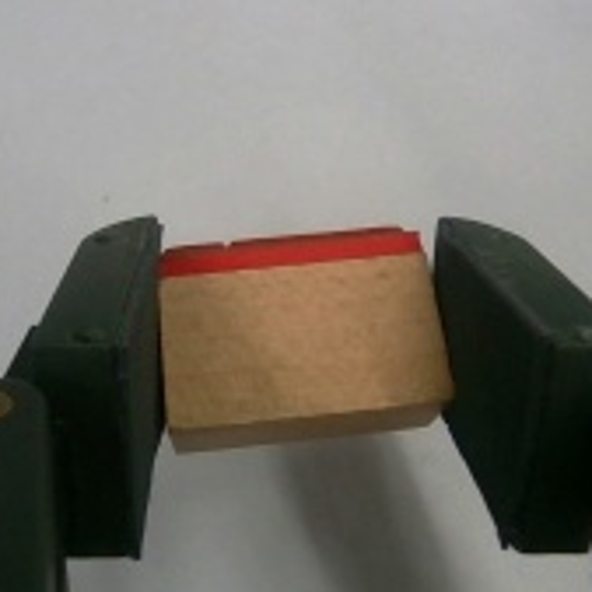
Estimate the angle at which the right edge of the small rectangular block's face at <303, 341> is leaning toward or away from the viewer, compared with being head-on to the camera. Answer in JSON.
{"direction": "away", "degrees": 3}
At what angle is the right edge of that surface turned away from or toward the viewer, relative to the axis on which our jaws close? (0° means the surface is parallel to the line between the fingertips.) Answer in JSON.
{"direction": "toward", "degrees": 2}
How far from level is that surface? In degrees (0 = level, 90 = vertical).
5°
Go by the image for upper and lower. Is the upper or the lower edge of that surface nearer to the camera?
lower
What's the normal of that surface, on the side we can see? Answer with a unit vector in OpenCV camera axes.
(0.04, -0.34, -0.94)
